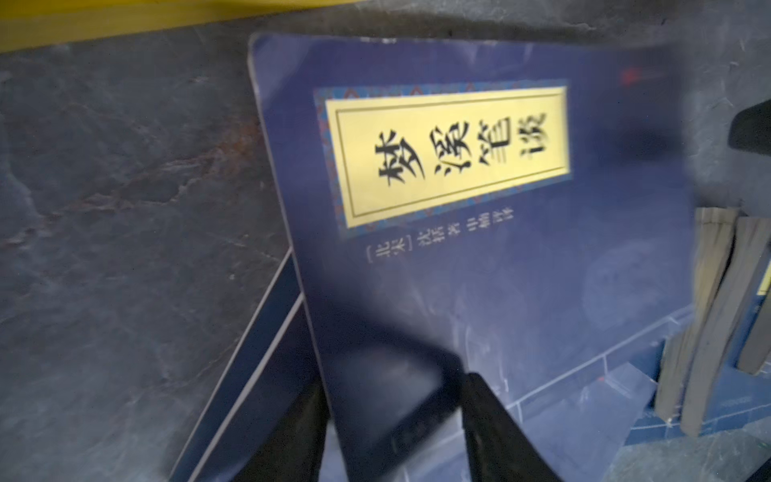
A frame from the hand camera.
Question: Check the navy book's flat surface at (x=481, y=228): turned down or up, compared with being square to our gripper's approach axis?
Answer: Up.

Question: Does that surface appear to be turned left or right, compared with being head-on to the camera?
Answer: Right.

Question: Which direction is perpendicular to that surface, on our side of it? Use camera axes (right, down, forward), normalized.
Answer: (0.35, 0.11, -0.93)

